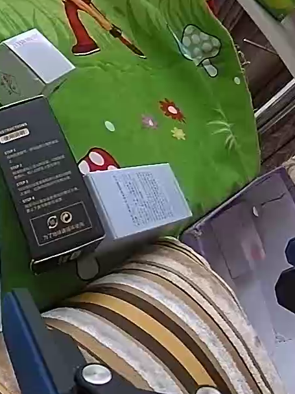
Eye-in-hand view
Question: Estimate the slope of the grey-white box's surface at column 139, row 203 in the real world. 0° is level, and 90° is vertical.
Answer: 0°

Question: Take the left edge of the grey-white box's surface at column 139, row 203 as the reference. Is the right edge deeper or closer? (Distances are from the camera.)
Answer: deeper

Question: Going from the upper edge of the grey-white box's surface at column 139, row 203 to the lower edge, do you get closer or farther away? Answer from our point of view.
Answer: closer

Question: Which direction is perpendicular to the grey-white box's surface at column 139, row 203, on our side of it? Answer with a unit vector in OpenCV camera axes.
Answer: x=0.67, y=-0.44, z=-0.60

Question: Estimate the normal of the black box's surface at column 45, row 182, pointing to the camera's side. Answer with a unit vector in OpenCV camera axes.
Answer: x=0.30, y=-0.32, z=-0.90

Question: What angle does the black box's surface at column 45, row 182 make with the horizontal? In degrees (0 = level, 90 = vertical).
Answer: 29°

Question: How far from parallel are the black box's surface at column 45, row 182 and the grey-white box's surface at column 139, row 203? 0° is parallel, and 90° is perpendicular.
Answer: 29°

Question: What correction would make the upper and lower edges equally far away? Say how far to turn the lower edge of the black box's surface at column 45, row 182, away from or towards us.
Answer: turn it away from us by 21°

